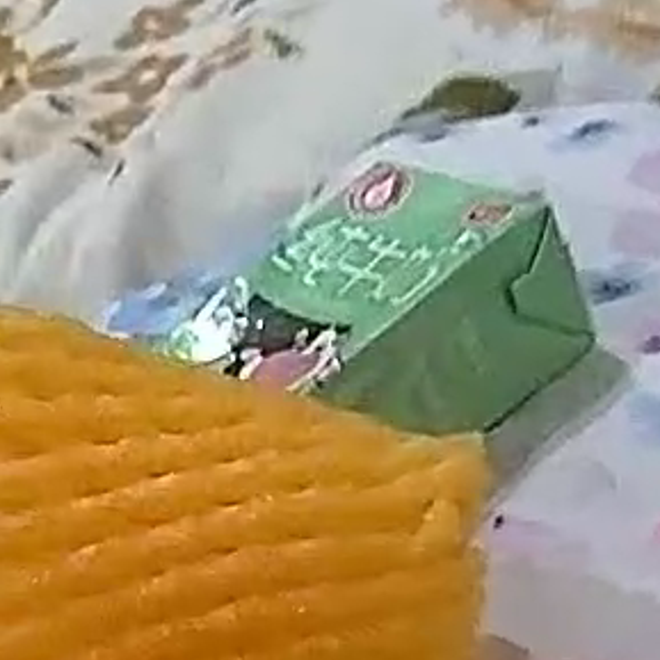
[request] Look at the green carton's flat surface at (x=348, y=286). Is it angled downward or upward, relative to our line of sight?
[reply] Upward
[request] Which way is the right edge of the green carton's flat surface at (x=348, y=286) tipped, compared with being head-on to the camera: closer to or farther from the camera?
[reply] Closer to the camera
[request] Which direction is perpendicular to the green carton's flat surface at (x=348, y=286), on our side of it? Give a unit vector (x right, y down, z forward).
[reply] x=-0.40, y=-0.76, z=-0.51
